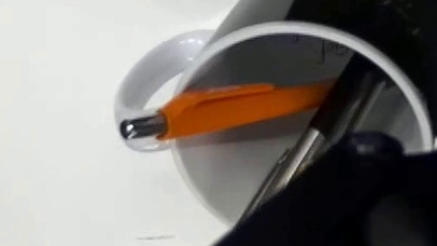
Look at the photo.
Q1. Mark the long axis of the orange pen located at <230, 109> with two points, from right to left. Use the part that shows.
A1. <334, 90> and <119, 129>

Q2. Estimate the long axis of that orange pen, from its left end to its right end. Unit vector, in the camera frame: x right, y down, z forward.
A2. [0.78, -0.14, 0.61]

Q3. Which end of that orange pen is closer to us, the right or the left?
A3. The left end

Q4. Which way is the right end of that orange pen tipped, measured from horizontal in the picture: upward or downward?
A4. Upward

